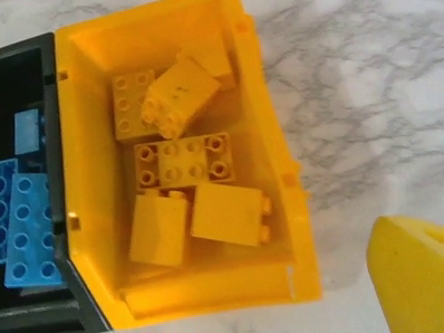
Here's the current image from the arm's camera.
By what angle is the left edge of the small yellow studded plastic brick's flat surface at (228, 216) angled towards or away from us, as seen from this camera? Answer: 7° away
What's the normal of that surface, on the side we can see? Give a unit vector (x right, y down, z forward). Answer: x=-0.13, y=-0.20, z=-0.97
